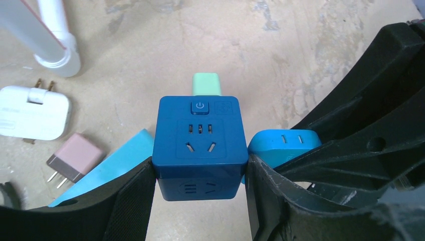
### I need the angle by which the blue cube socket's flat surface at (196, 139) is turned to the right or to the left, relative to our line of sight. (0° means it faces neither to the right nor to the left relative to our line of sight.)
0 degrees

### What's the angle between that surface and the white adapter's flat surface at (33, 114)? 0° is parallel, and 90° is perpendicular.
38 degrees

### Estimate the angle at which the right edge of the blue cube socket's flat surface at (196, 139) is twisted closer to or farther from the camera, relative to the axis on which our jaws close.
Farther by 3 degrees

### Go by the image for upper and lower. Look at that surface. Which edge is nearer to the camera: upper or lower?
Lower

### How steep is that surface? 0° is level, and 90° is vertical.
35 degrees

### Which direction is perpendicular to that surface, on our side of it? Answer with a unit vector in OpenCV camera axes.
(0.06, -0.64, -0.77)

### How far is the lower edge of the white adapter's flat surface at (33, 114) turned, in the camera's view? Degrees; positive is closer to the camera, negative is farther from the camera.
7

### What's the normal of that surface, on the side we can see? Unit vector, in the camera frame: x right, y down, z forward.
(0.37, -0.09, -0.92)

